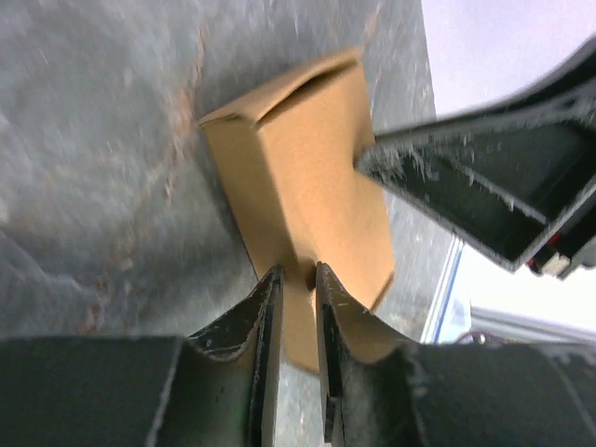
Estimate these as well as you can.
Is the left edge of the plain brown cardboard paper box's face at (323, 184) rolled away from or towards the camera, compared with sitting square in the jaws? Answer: Towards.
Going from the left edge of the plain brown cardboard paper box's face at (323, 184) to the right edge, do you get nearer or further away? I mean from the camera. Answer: Further away.
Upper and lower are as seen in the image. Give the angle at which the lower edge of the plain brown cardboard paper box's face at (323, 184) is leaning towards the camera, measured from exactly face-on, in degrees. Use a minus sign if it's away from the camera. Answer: -7
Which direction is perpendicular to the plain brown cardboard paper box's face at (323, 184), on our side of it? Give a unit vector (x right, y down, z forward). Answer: [0.81, 0.12, -0.58]
